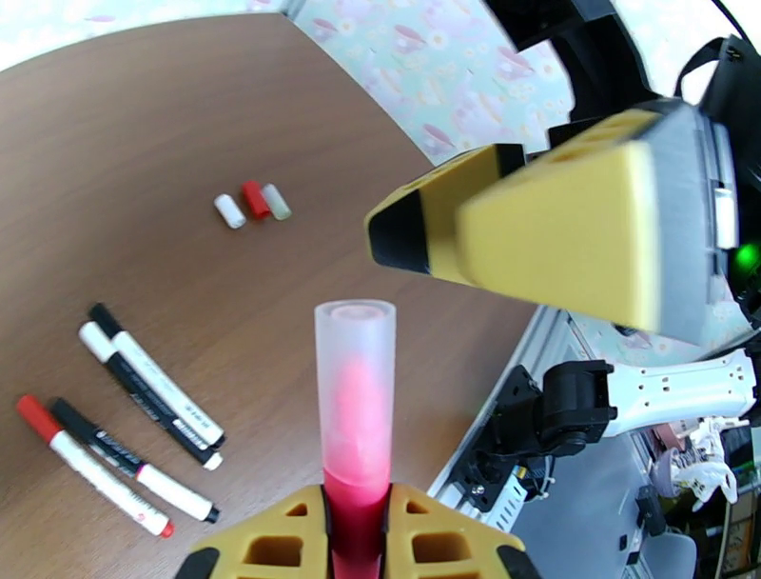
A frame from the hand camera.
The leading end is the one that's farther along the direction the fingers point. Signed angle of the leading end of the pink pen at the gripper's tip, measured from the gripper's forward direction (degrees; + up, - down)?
74

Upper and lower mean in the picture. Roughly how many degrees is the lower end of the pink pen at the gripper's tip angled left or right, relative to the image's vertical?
0 degrees.

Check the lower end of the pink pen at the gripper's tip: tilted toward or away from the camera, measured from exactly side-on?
Away.

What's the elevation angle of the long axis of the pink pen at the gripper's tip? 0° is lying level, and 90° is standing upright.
34 degrees.

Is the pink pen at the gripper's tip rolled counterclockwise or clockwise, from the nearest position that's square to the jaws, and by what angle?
0 degrees.

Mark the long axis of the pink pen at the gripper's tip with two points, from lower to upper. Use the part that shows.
column 357, row 578 and column 358, row 300

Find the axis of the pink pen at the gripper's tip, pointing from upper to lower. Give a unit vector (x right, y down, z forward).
x=-0.02, y=0.98, z=0.18

